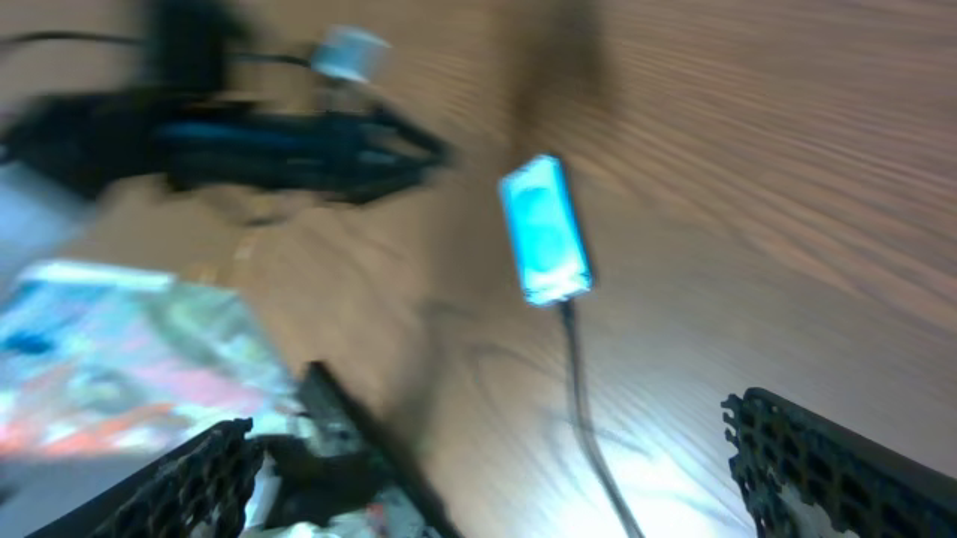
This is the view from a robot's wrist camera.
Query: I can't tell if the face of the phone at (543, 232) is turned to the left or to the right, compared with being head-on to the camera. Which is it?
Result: left
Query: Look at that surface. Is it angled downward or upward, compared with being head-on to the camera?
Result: up
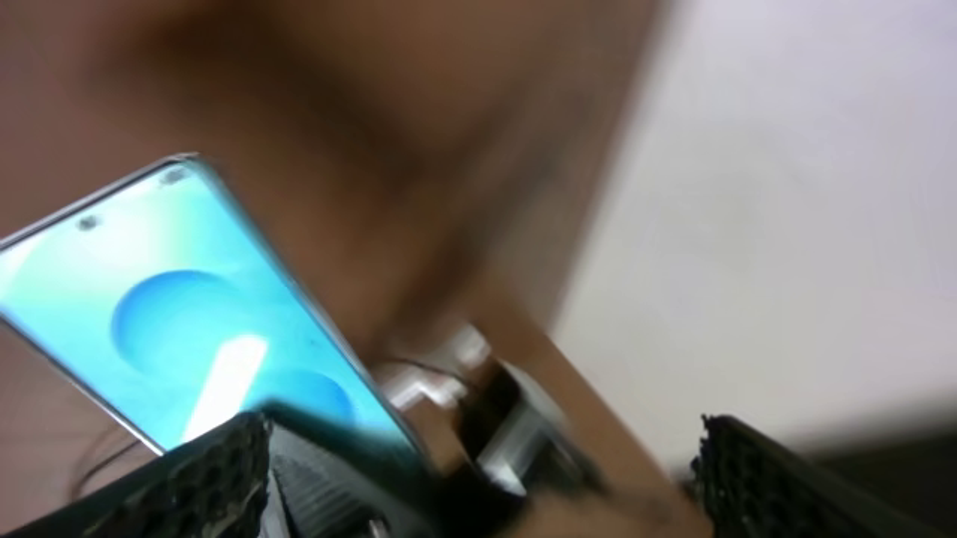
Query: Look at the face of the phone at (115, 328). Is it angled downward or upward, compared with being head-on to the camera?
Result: down
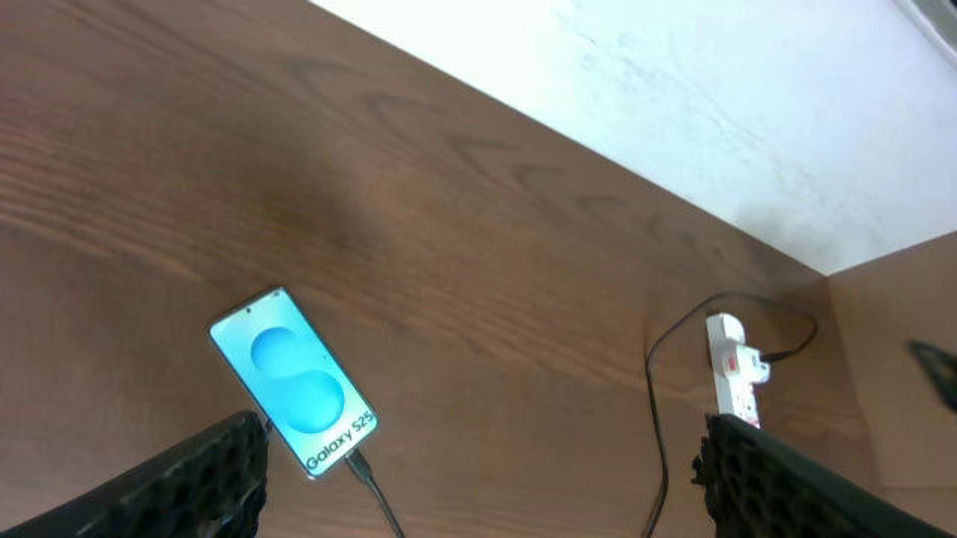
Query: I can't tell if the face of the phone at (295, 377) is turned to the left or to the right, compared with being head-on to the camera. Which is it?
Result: right
